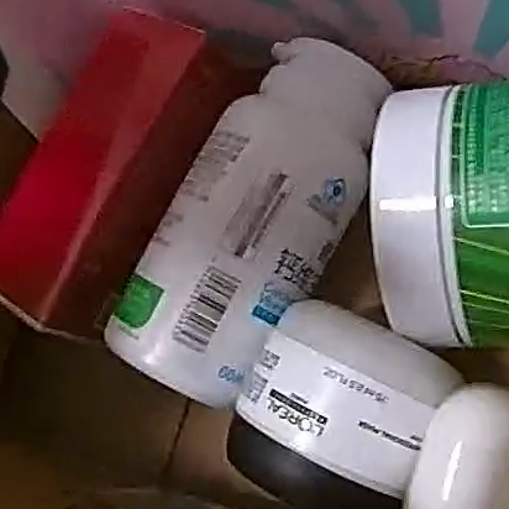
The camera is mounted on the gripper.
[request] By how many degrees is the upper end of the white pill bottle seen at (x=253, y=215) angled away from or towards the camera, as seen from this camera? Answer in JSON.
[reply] {"direction": "away", "degrees": 12}
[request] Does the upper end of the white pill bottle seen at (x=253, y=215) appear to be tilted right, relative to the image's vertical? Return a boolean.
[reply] true
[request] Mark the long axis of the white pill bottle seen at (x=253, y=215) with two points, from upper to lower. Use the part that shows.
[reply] (x=353, y=53) and (x=161, y=383)
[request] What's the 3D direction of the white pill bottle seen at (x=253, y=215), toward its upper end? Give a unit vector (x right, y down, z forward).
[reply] [0.49, -0.86, 0.14]
